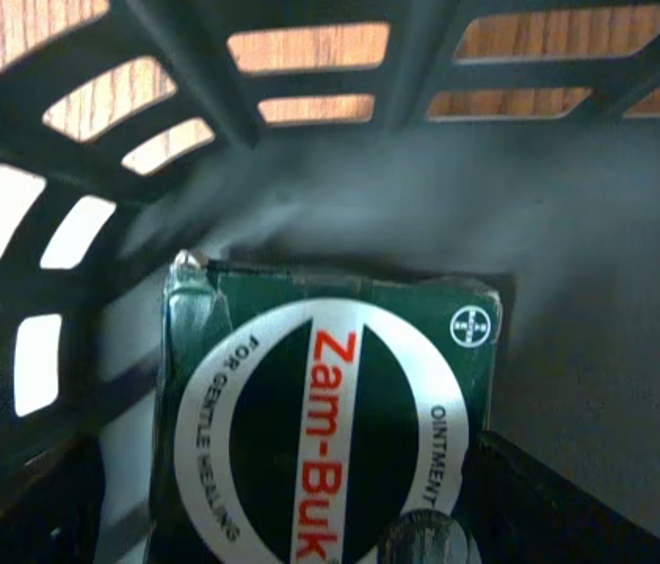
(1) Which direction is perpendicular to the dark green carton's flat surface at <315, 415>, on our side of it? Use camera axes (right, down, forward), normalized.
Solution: x=0.05, y=0.02, z=-1.00
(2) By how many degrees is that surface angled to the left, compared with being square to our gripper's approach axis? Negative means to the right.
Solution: 3
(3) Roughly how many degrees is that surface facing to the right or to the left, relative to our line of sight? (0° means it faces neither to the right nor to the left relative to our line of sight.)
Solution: 1 degree to the right
